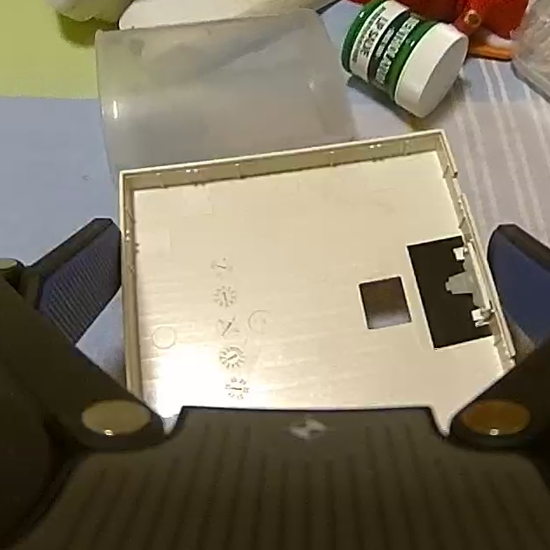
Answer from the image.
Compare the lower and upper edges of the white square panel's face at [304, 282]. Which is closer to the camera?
lower
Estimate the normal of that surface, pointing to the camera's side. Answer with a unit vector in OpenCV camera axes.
x=-0.09, y=-0.33, z=-0.94
